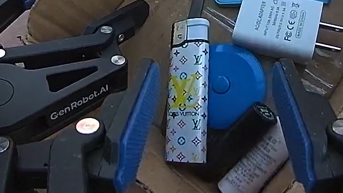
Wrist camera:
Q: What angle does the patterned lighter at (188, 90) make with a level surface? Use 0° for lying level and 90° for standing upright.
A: 2 deg
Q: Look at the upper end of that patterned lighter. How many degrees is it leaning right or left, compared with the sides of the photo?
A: Right by 3 deg
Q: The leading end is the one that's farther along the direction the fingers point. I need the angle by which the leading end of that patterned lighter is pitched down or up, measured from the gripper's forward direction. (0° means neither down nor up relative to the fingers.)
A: Up by 50 deg
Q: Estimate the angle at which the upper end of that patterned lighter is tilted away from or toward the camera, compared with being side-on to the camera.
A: Away by 7 deg
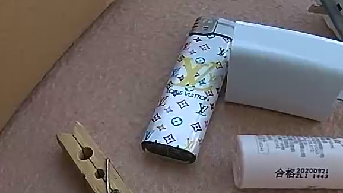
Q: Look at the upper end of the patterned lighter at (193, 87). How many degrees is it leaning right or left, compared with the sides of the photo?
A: Right by 20 deg
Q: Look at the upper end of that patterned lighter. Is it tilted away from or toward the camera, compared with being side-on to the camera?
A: Away
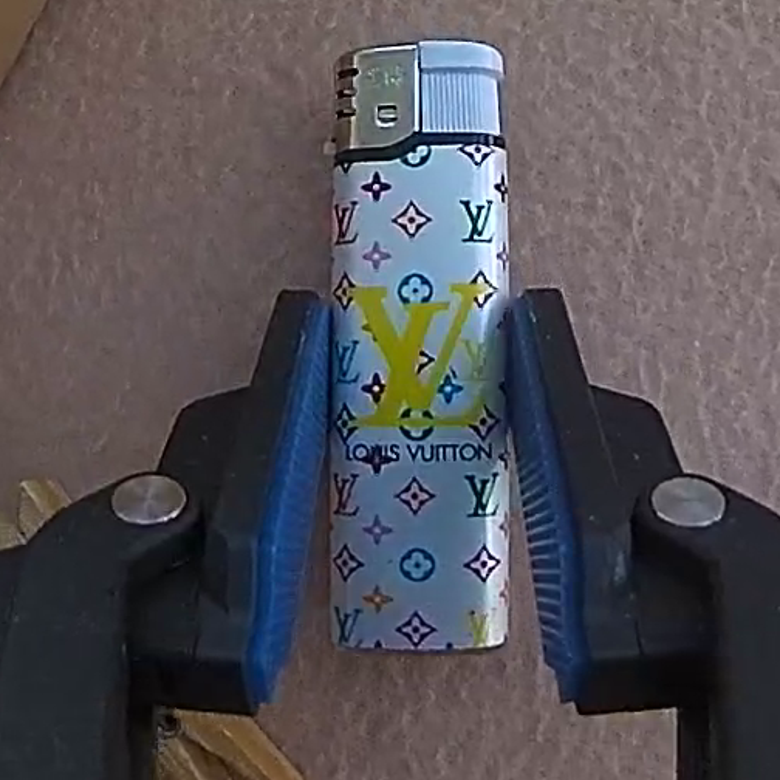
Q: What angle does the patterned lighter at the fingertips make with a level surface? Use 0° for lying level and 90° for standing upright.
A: 4 deg
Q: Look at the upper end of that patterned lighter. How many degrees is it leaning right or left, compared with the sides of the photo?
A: Left by 1 deg
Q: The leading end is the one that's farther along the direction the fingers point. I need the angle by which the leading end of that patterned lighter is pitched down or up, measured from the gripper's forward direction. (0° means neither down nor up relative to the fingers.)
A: Up by 59 deg
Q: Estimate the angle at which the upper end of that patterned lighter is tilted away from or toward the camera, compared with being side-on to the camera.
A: 0 deg
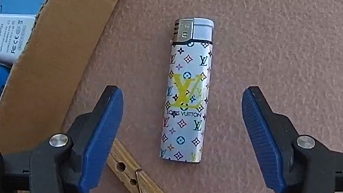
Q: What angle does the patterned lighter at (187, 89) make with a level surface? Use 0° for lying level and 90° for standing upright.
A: 1 deg
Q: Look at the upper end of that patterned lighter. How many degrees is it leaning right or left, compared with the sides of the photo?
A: Right by 5 deg
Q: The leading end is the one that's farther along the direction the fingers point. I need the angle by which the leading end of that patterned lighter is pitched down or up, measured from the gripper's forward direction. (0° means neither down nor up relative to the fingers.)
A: Up by 56 deg
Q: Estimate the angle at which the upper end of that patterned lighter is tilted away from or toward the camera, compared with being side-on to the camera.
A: Away by 5 deg
